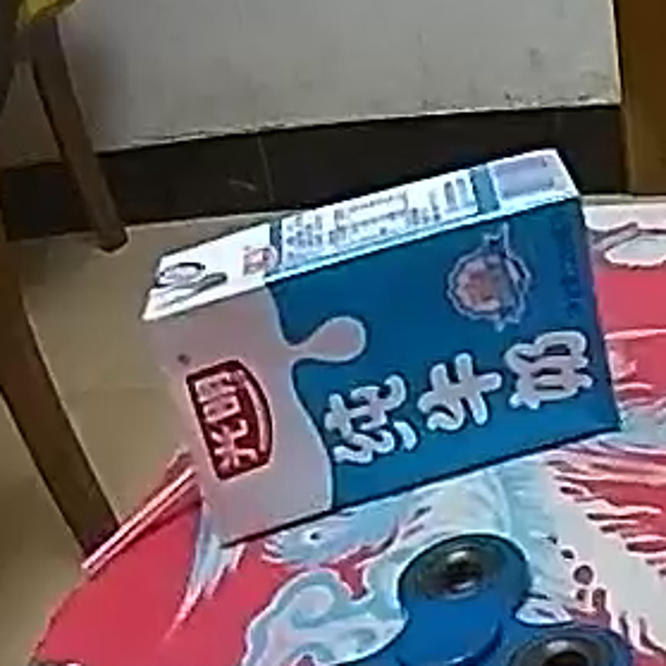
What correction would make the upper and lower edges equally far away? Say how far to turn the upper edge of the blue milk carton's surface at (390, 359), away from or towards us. turn it away from us by 25°
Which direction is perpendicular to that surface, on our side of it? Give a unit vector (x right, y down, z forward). x=0.02, y=0.41, z=-0.91
